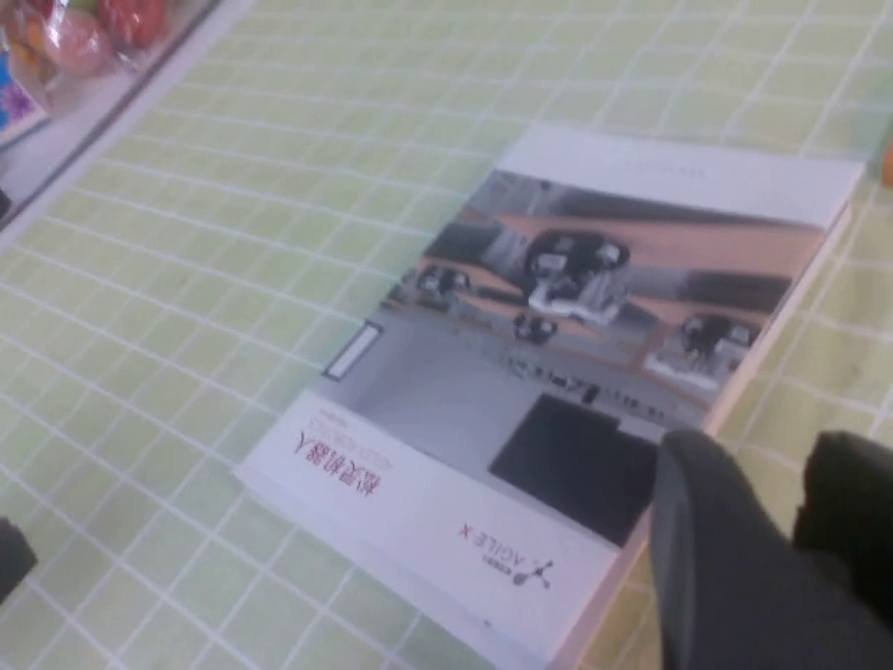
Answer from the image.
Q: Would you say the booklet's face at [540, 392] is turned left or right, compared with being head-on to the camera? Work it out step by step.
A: Normal (right, down, forward): x=-0.36, y=-0.64, z=-0.68
Result: left
